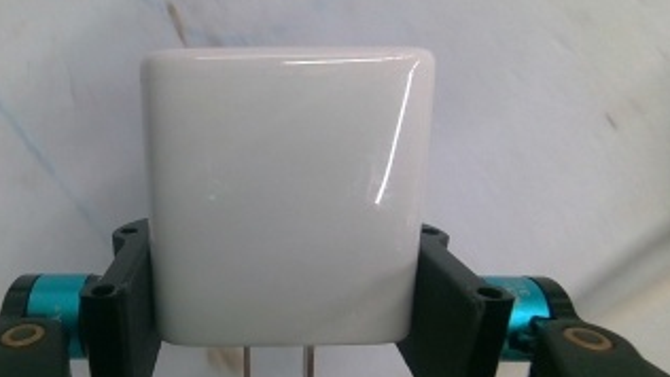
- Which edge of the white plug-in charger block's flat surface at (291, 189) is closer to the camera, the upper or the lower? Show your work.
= Normal (right, down, forward): x=0.17, y=0.14, z=-0.97
Result: upper
